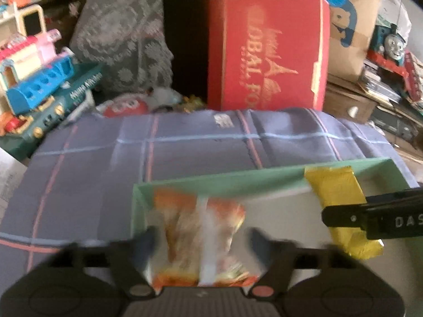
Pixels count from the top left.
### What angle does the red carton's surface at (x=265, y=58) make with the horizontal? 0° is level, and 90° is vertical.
71°

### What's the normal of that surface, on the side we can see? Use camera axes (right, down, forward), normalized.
[0.03, 0.46, -0.89]

